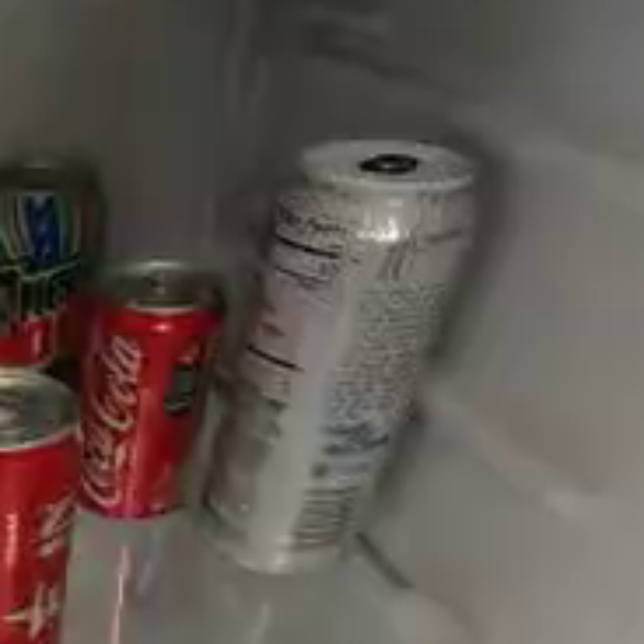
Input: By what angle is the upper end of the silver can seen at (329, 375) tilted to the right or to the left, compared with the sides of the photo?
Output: right by 20°
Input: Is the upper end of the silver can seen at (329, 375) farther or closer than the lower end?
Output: closer
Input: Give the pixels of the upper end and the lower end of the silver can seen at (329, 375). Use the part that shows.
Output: (413, 143) and (257, 569)
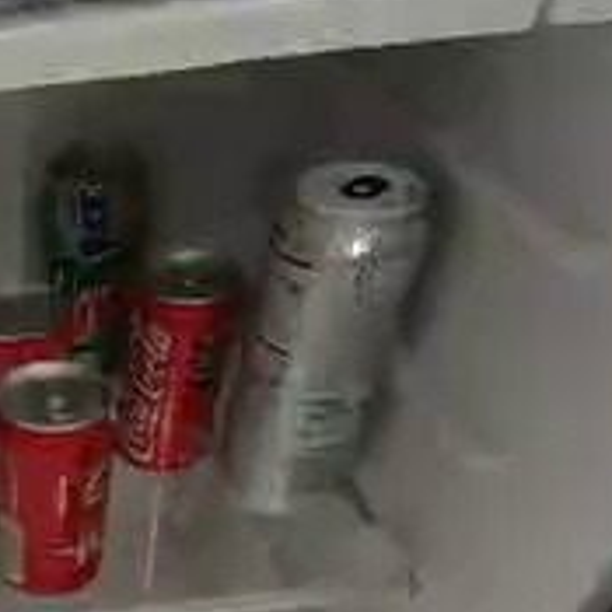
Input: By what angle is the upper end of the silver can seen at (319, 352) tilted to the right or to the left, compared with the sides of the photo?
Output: right by 18°
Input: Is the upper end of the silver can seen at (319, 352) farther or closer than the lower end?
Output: closer
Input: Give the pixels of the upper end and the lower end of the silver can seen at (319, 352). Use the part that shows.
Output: (380, 164) and (266, 512)
